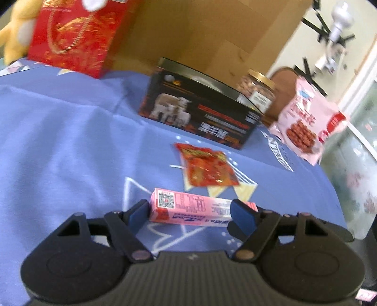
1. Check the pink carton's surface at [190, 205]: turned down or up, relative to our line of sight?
up
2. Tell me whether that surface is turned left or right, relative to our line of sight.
right
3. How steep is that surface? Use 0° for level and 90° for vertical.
5 degrees
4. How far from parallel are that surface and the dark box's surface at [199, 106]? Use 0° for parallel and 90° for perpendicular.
80 degrees
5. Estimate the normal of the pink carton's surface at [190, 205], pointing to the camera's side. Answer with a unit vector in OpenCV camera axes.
(0.43, -0.62, -0.66)
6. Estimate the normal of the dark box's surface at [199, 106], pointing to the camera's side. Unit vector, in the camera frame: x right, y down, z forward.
(0.10, 0.61, -0.78)
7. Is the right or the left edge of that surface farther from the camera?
right
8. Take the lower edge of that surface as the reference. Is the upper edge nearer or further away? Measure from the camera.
nearer
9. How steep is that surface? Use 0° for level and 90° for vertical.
85 degrees
